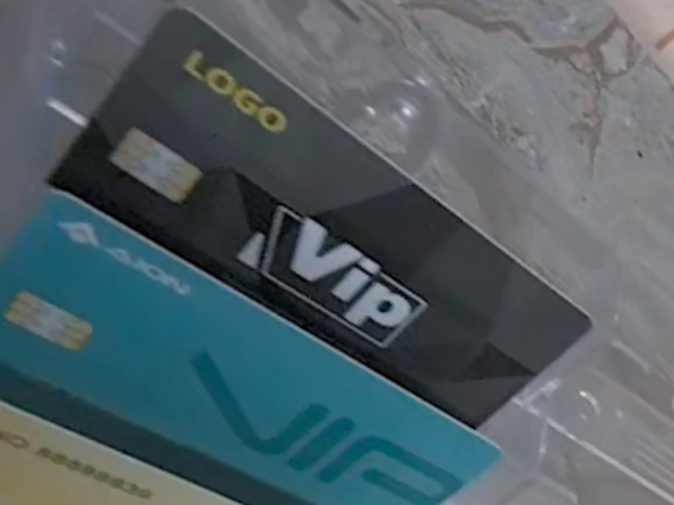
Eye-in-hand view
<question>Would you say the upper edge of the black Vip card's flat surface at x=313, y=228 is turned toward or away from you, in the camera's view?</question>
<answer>Toward</answer>
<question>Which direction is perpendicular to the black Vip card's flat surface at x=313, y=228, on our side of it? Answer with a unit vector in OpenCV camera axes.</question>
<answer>x=-0.03, y=0.65, z=-0.76</answer>
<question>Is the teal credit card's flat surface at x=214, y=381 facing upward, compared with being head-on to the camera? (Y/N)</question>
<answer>N</answer>
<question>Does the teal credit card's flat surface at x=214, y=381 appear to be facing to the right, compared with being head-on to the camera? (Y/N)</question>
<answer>N</answer>
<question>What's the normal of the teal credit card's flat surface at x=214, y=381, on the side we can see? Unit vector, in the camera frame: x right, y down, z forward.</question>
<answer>x=-0.08, y=0.70, z=-0.71</answer>
